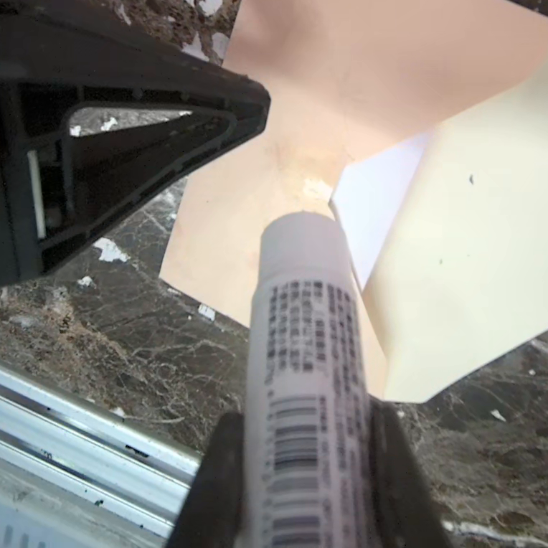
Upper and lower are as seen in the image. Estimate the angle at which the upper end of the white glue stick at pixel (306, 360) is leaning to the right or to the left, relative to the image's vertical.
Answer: 0°
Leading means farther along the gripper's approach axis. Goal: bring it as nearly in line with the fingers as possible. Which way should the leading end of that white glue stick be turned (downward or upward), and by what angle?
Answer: turn it 8° downward
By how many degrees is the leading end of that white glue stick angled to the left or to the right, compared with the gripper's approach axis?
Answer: 1° to the right
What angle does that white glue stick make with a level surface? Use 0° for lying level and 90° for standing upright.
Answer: 69°
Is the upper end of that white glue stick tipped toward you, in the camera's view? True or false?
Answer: false
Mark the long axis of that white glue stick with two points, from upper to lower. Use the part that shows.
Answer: (305, 212) and (306, 547)
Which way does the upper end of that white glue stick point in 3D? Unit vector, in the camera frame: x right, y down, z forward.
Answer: (0.05, -0.78, 0.62)
